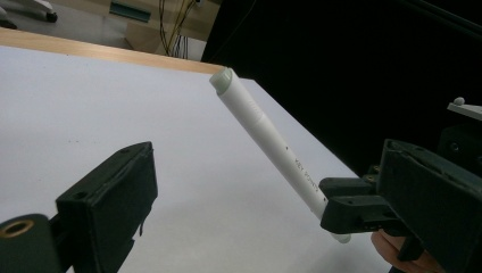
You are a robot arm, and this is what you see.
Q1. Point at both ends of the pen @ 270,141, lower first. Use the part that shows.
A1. 327,214 and 216,72

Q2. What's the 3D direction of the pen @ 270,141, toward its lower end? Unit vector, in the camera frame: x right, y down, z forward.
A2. x=0.58, y=0.68, z=0.45

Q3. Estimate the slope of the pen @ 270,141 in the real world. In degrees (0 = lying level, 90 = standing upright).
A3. 28 degrees.

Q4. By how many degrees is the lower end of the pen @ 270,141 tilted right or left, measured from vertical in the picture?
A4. Right by 38 degrees.

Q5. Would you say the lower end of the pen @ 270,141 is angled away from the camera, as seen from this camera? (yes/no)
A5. Yes.

